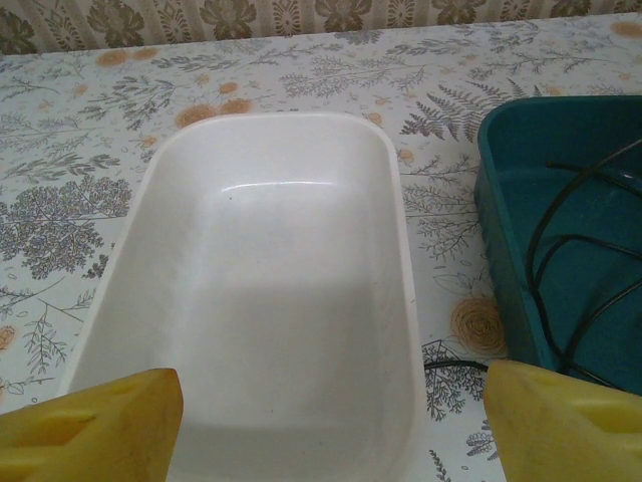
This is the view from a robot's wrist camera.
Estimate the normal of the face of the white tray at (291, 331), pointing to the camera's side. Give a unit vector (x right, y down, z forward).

x=-0.07, y=-0.58, z=-0.82

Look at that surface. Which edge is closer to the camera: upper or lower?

lower

